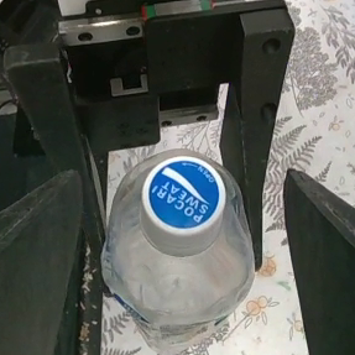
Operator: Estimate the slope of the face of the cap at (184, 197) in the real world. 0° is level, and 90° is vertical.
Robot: 7 degrees
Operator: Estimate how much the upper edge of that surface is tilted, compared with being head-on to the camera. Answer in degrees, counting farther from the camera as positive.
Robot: 16
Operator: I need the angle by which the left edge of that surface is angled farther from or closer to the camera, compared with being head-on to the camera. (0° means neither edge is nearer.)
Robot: 1 degree farther from the camera
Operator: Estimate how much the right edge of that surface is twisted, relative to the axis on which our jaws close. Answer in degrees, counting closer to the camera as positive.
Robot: 0
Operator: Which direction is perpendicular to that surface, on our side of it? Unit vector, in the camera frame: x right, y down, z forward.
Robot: x=-0.02, y=-0.32, z=-0.95
